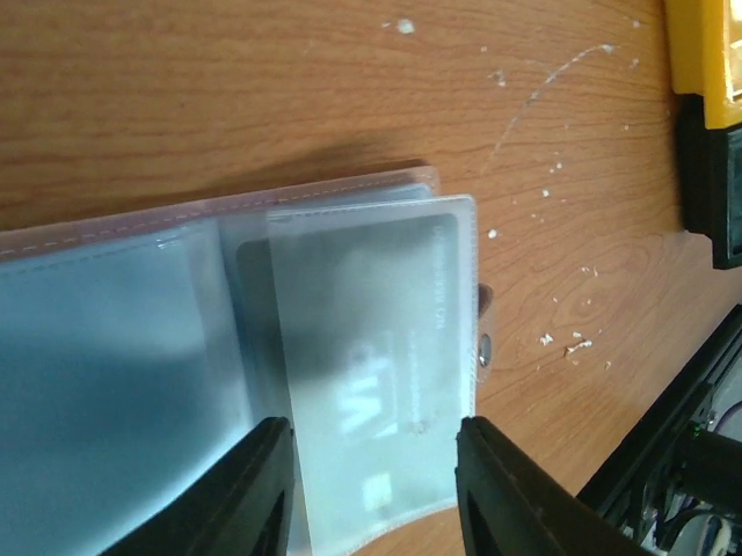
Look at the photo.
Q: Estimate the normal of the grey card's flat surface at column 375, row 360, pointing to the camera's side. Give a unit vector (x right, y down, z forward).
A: (0.43, 0.22, -0.88)
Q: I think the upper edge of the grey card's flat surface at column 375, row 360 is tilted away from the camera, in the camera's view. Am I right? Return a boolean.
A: false
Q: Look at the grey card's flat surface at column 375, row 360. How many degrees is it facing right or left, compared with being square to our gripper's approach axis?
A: right by 26 deg
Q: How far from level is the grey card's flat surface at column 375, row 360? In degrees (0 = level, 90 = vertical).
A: 16 deg
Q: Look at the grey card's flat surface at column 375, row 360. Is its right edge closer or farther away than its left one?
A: farther away
